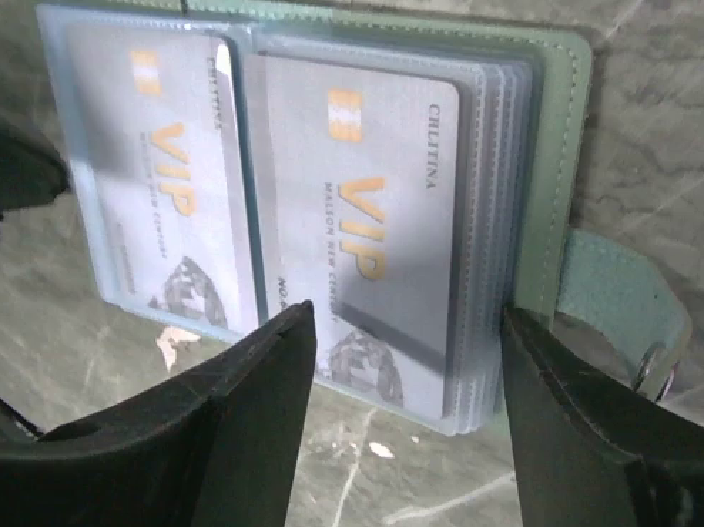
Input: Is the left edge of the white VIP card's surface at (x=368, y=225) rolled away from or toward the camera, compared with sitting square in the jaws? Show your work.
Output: Normal (right, down, forward): x=-0.55, y=0.40, z=-0.73
Line between the fingertips: x=0.99, y=0.00, z=-0.13
Result: away from the camera
